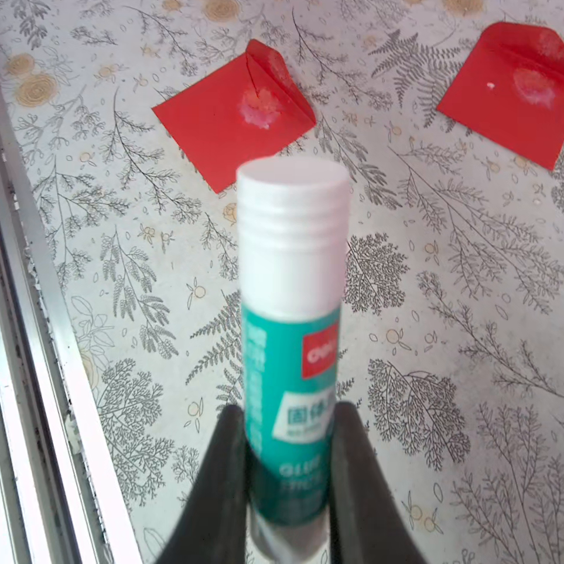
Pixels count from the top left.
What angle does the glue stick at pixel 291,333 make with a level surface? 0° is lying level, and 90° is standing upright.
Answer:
43°
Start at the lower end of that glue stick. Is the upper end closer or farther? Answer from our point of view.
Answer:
closer
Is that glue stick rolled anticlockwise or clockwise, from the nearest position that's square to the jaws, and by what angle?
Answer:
1° anticlockwise
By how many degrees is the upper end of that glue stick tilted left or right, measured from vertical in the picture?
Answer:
0°
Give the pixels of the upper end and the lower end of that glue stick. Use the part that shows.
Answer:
291,157 and 291,561
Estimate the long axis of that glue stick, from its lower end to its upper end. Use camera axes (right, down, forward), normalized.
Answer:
x=-0.01, y=-0.91, z=-0.42
